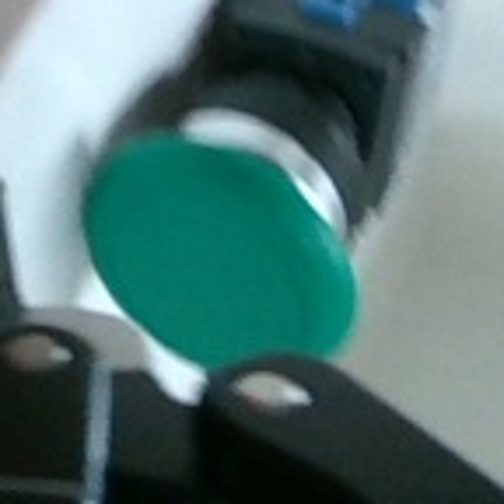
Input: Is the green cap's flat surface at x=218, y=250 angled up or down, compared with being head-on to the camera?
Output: Down.
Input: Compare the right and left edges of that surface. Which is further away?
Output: Left.
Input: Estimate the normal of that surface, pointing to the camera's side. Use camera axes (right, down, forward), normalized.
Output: x=-0.14, y=0.56, z=-0.82
